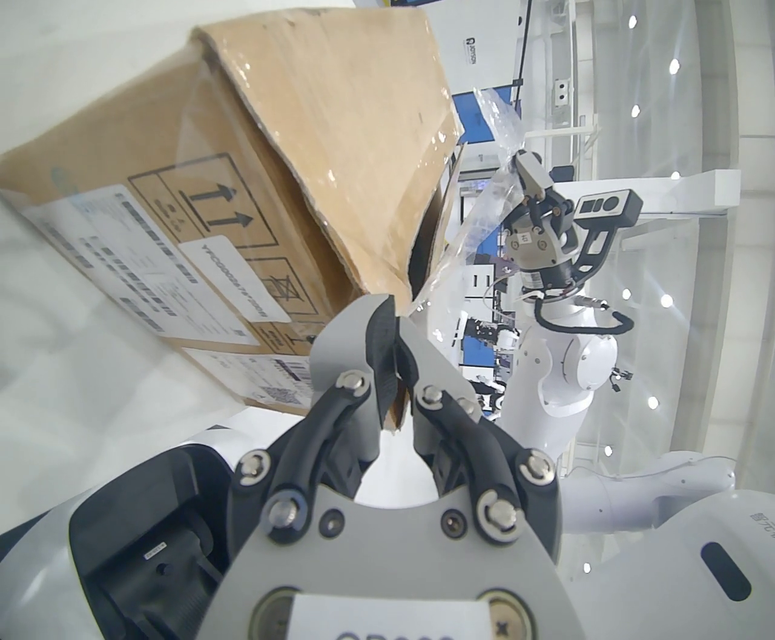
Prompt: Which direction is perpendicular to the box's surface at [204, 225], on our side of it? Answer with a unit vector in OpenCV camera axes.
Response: (-0.24, 0.74, -0.62)

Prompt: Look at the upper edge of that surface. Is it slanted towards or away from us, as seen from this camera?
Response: Towards us.

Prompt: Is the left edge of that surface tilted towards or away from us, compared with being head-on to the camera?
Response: Away from us.

